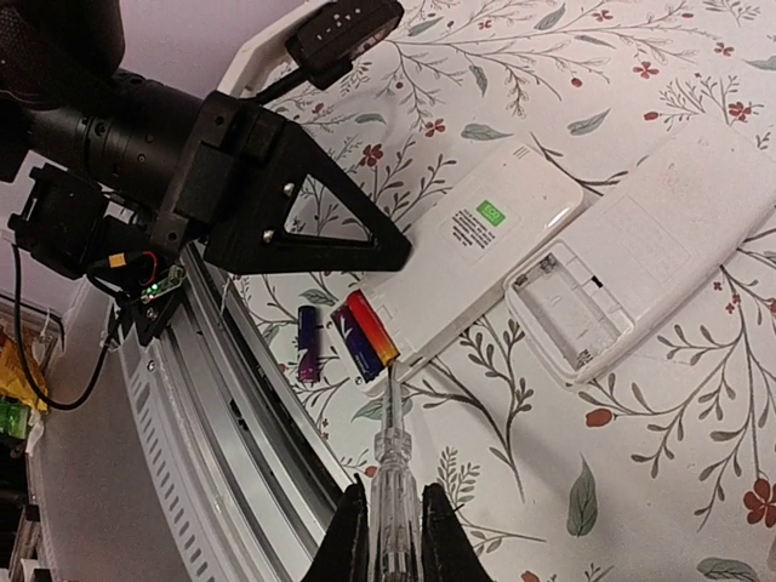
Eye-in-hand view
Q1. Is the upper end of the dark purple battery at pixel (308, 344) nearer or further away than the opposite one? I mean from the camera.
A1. Further away.

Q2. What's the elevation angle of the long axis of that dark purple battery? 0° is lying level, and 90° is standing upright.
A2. 0°.

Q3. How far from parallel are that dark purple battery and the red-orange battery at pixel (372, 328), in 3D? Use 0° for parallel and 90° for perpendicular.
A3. 26°.

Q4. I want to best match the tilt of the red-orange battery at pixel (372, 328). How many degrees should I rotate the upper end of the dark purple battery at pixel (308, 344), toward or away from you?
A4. Turn it away from me by 13°.

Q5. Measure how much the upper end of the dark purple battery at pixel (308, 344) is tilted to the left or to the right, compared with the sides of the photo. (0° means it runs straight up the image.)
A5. Left by 1°.

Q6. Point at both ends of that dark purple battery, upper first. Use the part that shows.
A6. (307, 306) and (309, 382)

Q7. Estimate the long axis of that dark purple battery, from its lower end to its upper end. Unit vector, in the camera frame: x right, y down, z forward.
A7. x=-0.09, y=-0.89, z=0.44

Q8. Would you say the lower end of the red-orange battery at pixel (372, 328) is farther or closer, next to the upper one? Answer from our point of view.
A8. Closer.

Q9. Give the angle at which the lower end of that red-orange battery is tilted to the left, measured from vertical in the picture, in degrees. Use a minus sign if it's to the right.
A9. -32

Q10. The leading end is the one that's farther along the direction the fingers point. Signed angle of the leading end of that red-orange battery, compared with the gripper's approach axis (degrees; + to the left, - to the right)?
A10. 31

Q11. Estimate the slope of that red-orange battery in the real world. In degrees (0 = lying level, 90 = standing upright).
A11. 3°.

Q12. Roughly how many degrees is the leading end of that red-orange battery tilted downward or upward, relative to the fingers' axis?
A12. Up by 27°.

